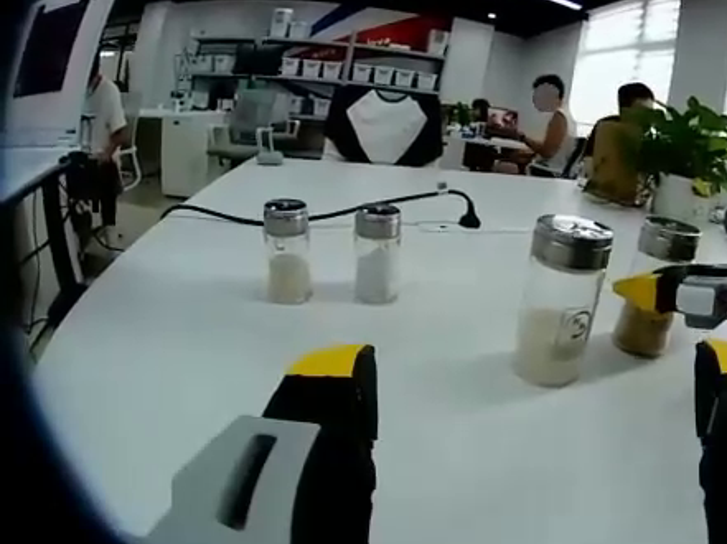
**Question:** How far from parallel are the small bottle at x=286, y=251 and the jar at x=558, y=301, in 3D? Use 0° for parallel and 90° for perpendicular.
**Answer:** 2 deg

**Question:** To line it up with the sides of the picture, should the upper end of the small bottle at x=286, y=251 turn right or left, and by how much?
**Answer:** Turn it right by 4 deg

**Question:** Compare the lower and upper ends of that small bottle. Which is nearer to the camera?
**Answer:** The upper end

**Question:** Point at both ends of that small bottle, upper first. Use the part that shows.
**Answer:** x=285, y=199 and x=292, y=303

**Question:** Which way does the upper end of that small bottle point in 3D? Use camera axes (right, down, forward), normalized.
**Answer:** [0.02, -0.90, -0.44]

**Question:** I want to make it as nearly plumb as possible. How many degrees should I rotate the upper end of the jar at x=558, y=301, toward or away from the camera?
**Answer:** Turn it toward the camera by 2 deg

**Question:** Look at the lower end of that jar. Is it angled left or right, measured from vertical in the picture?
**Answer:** Left

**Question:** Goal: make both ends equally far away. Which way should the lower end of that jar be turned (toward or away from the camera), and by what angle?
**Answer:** Turn it toward the camera by 27 deg

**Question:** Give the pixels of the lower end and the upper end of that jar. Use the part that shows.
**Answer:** x=541, y=385 and x=574, y=216

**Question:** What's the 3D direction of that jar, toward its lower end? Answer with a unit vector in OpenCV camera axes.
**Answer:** [-0.01, 0.91, 0.41]

